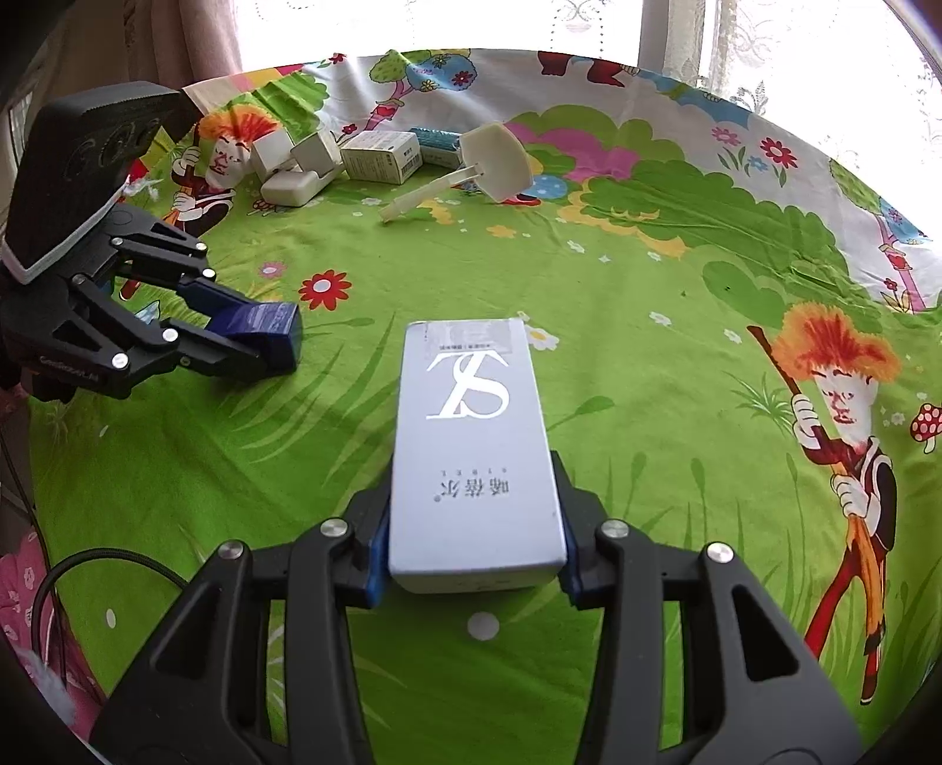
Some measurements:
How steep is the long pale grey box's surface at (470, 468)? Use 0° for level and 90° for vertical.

2 degrees.

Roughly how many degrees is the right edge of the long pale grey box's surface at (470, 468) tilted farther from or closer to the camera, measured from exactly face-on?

Closer to the camera by 2 degrees.

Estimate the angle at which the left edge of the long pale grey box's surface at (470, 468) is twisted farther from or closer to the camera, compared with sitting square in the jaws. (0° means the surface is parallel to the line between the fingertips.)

Farther from the camera by 2 degrees.

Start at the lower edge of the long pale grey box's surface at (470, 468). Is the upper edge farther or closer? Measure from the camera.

Farther.

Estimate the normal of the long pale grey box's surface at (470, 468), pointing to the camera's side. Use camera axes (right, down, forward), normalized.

x=-0.03, y=-0.62, z=-0.78

